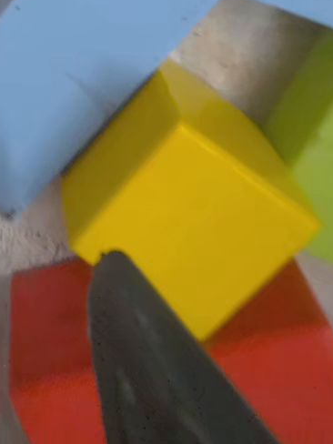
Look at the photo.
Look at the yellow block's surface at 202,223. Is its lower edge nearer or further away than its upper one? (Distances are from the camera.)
further away
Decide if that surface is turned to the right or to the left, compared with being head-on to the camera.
right
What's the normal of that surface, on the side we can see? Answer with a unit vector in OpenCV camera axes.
(0.16, 0.63, -0.76)
